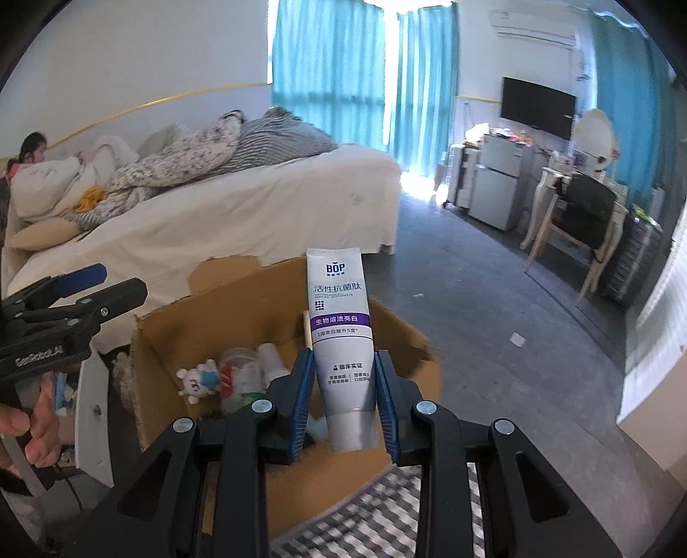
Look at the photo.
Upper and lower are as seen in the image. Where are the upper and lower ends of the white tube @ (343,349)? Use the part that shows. (332,246) and (354,450)
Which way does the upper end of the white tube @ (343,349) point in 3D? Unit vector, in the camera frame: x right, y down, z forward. (-0.10, -0.90, 0.43)
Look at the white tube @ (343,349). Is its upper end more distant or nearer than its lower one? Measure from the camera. more distant
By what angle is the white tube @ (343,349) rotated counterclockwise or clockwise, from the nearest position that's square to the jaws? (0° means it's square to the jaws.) CCW by 8 degrees
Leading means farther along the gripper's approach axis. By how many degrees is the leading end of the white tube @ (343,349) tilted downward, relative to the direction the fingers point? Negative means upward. -51
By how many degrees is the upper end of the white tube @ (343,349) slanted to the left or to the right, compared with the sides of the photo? left by 6 degrees
